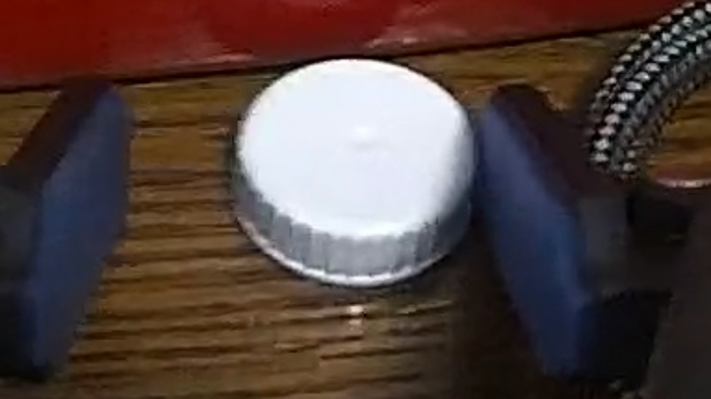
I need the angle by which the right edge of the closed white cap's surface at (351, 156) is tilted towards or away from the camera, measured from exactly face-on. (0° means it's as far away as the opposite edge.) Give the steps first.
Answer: Normal (right, down, forward): x=0.05, y=-0.57, z=-0.82
Result: away from the camera by 4°
